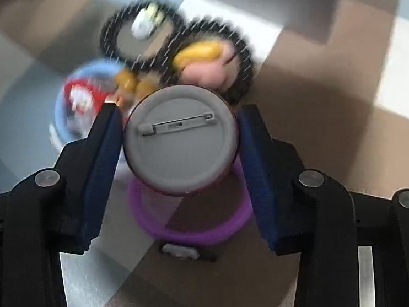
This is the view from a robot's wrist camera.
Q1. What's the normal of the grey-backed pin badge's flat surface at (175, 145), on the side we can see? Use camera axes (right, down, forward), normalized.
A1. x=-0.09, y=-0.28, z=-0.96

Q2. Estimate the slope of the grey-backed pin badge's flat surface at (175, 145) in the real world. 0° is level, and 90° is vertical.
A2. 2°

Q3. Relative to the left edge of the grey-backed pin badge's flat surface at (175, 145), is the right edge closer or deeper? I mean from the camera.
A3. closer

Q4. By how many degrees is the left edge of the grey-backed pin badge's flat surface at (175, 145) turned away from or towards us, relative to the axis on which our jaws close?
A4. away by 9°

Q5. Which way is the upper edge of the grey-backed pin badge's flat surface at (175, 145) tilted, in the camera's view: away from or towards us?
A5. away

